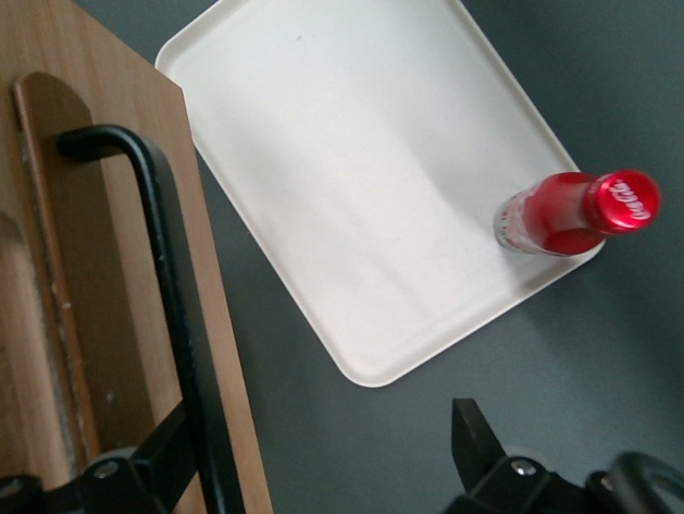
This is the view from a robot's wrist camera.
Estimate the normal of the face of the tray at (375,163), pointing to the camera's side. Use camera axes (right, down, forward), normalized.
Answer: [-0.14, 0.03, -0.99]
